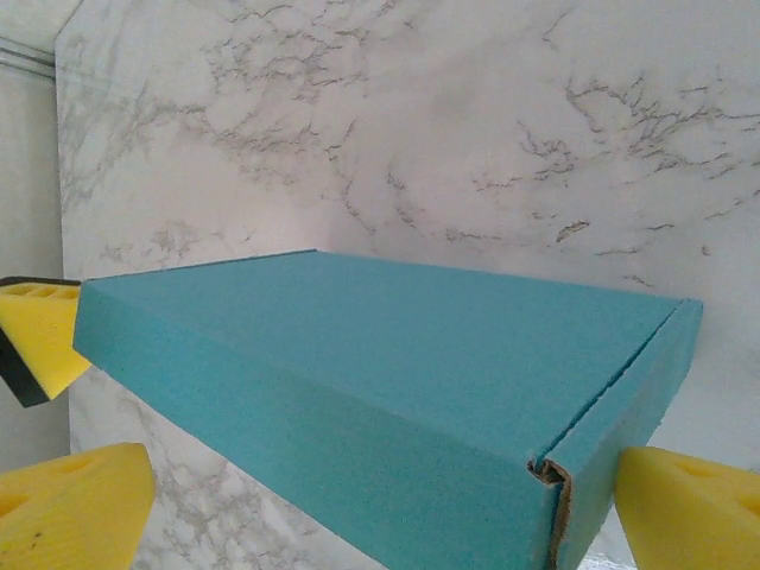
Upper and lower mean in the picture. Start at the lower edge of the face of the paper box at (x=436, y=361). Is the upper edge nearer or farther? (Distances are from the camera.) farther
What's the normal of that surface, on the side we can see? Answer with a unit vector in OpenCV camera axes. [0.01, -0.97, -0.23]
